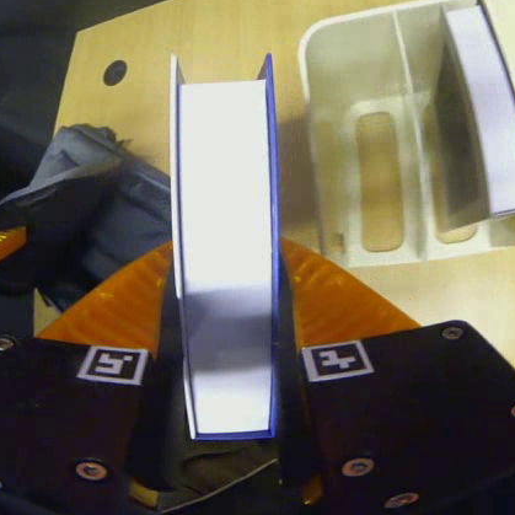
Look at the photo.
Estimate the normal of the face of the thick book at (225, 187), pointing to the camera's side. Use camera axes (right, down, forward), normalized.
x=0.05, y=0.25, z=-0.97
